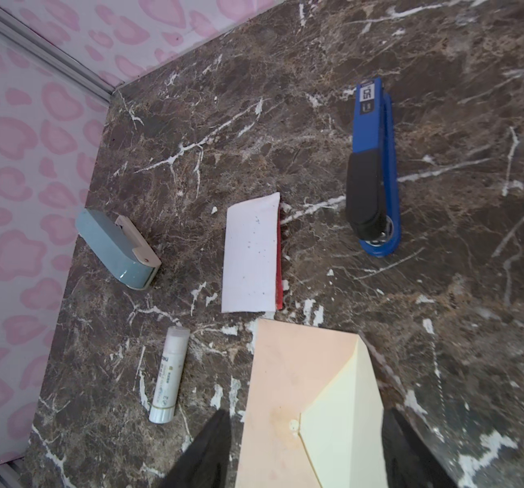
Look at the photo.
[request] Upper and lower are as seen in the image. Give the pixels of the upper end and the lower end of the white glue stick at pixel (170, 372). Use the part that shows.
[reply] (179, 326) and (159, 423)
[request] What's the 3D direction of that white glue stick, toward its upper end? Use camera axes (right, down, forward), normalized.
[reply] (0.17, -0.97, 0.15)
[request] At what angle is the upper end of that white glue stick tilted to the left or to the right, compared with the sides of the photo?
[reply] right by 12 degrees
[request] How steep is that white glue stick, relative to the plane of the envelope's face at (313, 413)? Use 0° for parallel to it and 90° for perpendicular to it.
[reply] 0 degrees
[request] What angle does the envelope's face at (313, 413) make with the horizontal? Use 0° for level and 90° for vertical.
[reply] 0 degrees
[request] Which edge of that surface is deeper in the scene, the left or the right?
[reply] left
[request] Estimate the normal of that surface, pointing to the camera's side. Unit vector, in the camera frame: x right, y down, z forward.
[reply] (-0.59, -0.22, -0.78)
